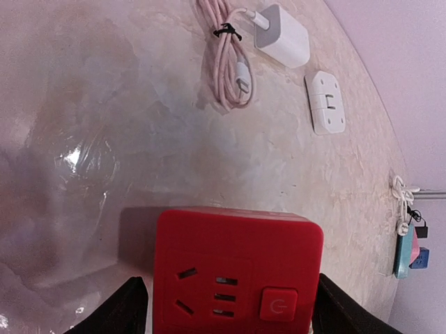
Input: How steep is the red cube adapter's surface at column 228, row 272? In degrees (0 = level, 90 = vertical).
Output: 45°
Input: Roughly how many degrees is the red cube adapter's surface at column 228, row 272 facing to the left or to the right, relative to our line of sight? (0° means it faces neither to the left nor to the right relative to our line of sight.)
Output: left by 4°
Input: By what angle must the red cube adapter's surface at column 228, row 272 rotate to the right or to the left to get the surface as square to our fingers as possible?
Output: turn it right by 6°
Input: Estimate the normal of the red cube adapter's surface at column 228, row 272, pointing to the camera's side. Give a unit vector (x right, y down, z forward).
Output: [-0.09, -0.13, -0.99]
